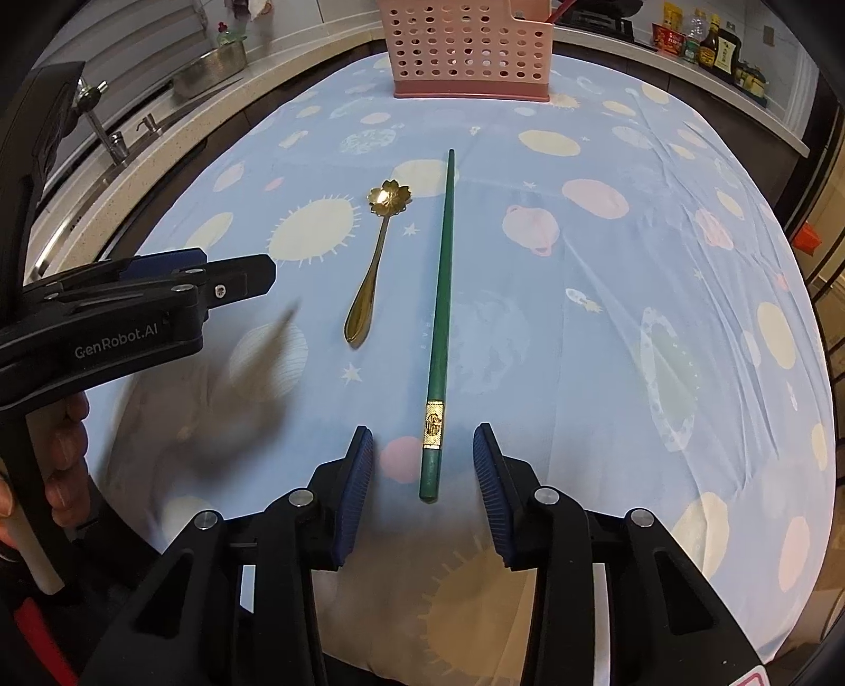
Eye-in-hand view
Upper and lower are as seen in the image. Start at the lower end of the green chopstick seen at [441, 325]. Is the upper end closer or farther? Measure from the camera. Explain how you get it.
Ends: upper [452, 149]; lower [427, 502]
Axis, lower to upper (right, down, forward): (0.09, -0.88, 0.47)
Result: Farther
